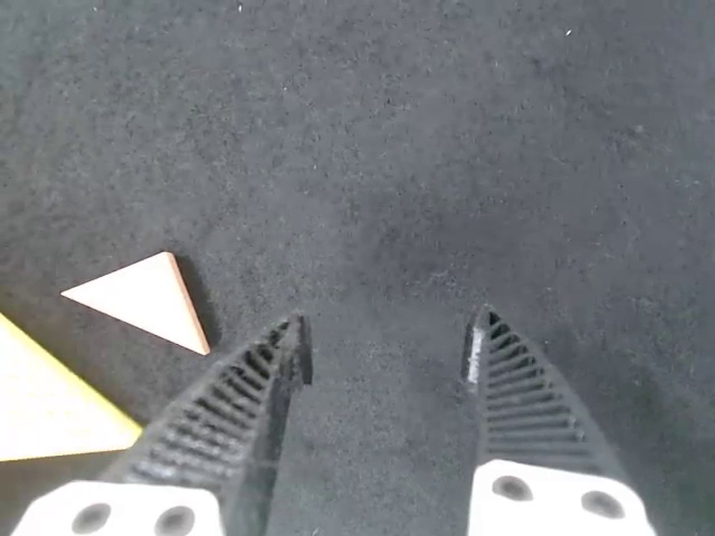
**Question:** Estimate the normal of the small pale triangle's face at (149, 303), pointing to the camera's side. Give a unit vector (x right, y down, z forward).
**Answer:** x=-0.05, y=0.06, z=-1.00

